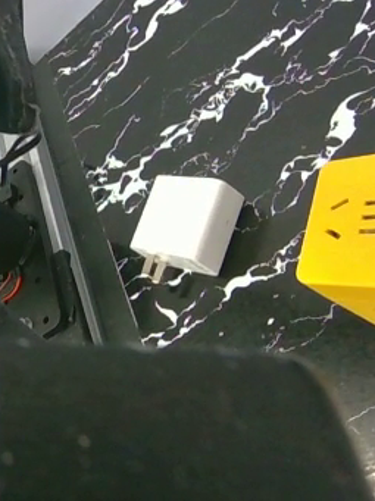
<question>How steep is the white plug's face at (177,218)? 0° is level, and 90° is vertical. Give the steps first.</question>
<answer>Normal (right, down, forward): (-0.54, -0.37, -0.76)
Up: (-0.54, -0.37, -0.76)
Result: 0 deg</answer>
